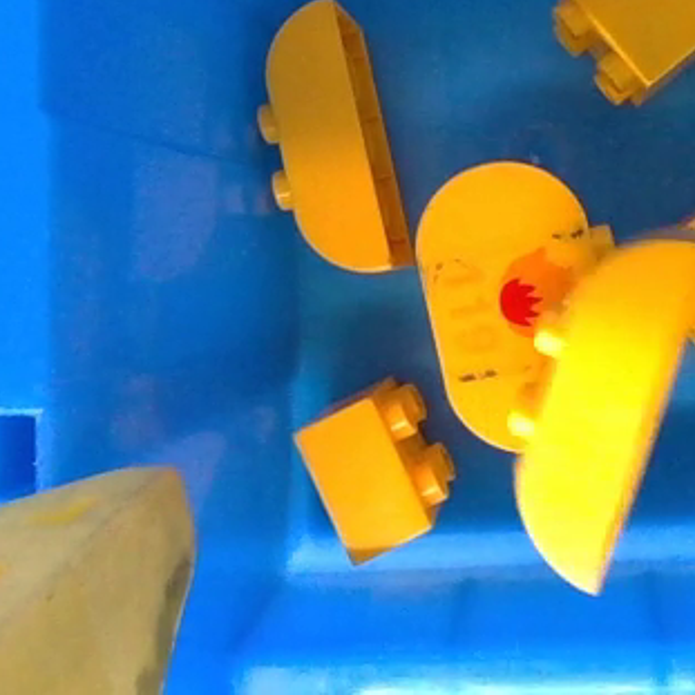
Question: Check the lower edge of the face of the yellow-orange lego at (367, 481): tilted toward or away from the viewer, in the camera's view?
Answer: away

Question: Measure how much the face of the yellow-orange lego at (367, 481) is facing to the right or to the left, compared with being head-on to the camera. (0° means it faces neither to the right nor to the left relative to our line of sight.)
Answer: left by 13 deg

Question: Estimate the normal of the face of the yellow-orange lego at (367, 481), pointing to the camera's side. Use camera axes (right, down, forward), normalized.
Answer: (-0.24, 0.13, -0.96)

